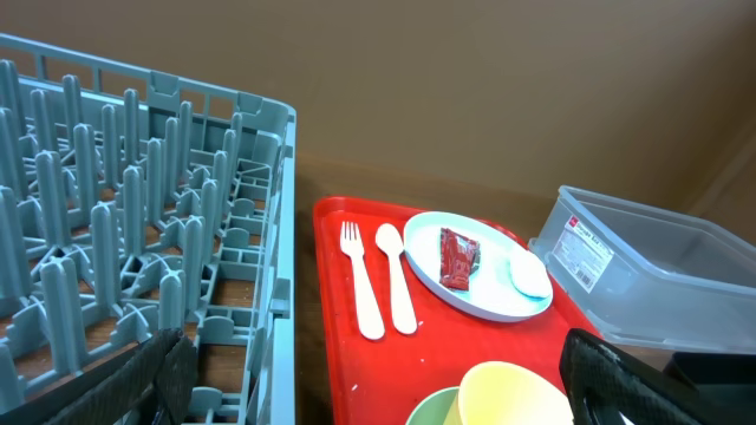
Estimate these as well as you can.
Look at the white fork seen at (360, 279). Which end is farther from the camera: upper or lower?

upper

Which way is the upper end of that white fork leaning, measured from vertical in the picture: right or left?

left

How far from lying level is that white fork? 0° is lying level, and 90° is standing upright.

1 degree

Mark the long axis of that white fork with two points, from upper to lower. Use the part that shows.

(346, 221) and (375, 339)

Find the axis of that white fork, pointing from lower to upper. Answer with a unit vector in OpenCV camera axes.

[-0.20, -0.56, 0.80]

